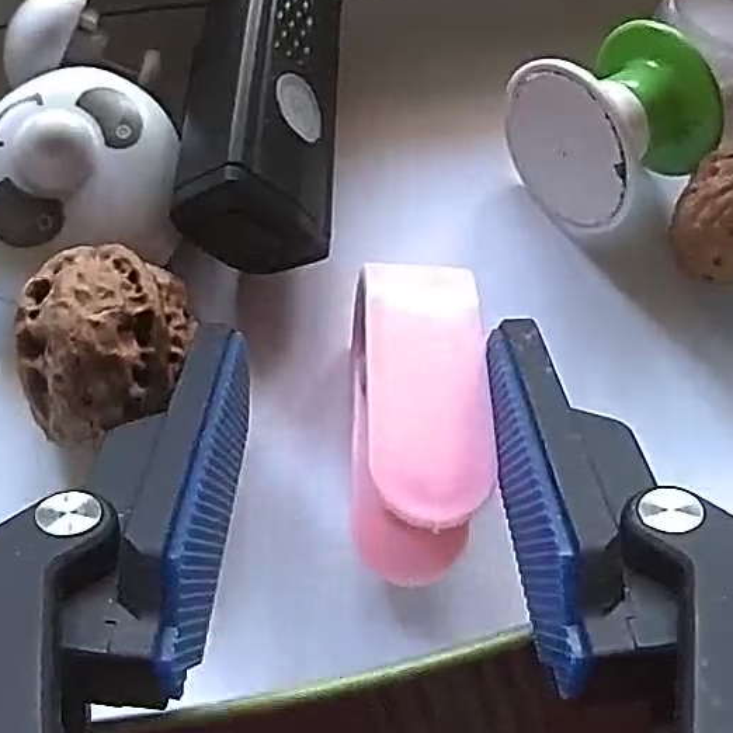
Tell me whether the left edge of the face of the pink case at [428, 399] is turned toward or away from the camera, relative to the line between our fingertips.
toward the camera
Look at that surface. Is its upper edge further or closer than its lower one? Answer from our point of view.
further
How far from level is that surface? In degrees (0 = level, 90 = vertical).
1 degree
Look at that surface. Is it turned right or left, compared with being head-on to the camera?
right
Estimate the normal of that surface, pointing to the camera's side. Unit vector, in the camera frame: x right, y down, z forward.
[0.16, -0.43, -0.89]
